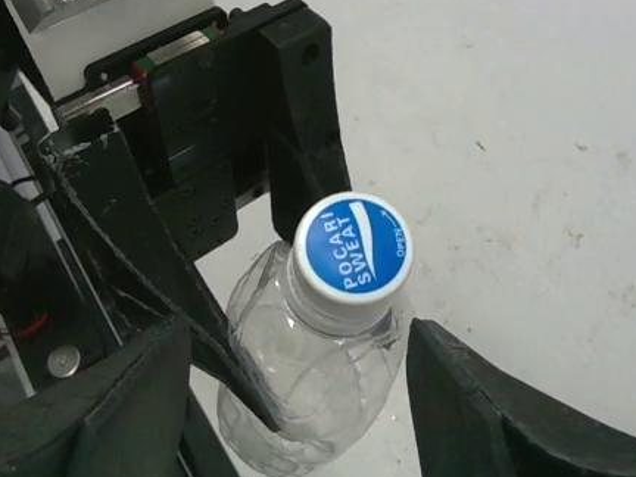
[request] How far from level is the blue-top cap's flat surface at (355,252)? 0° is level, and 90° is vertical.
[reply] 15 degrees.
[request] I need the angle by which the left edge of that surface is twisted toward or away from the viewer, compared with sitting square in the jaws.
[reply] Toward the viewer by 6 degrees.
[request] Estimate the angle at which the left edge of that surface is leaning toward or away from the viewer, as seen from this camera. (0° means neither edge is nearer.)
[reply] Toward the viewer by 11 degrees.
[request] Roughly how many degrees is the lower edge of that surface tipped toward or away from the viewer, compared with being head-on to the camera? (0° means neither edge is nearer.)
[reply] Toward the viewer by 18 degrees.
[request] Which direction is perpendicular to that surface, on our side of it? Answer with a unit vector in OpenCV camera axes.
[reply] (0.13, -0.33, -0.94)
